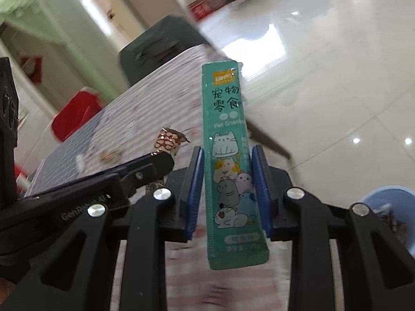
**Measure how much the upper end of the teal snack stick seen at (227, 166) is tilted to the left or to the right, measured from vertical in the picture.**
left by 5°

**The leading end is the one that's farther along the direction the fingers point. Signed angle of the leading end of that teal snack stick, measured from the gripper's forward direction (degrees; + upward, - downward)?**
34

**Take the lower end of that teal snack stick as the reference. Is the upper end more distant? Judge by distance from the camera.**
yes

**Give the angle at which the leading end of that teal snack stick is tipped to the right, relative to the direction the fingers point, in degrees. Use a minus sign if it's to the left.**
-5

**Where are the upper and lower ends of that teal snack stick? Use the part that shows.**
(219, 61) and (236, 268)

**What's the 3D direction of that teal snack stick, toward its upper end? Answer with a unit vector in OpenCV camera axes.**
x=-0.02, y=-0.89, z=0.45

